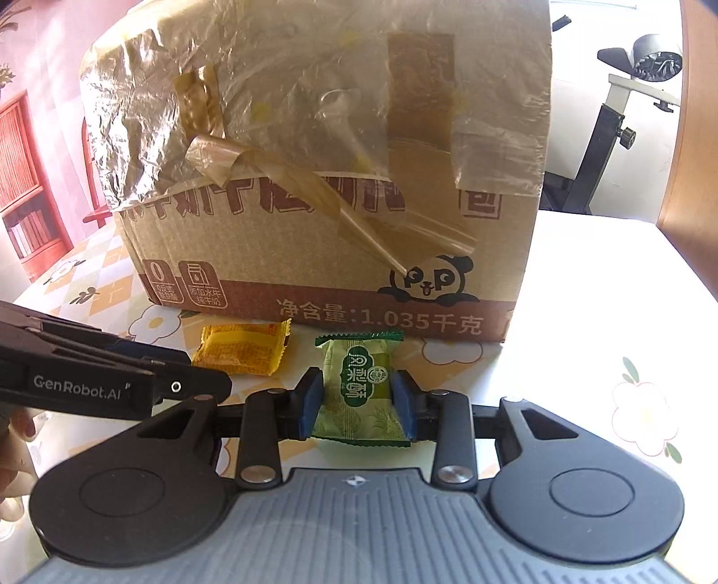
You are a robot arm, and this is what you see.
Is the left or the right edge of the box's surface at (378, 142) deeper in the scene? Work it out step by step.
Normal (right, down, forward): (-0.22, 0.61, -0.76)
Result: Left.
